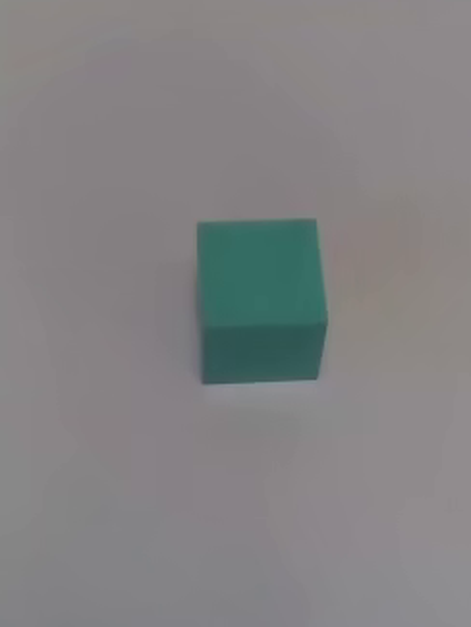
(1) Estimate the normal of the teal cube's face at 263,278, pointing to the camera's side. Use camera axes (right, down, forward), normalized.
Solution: (0.00, -0.50, -0.87)
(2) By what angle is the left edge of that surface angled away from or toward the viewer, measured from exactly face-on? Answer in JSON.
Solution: {"direction": "toward", "degrees": 1}
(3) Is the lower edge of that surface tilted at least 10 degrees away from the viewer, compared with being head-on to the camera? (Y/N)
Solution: N
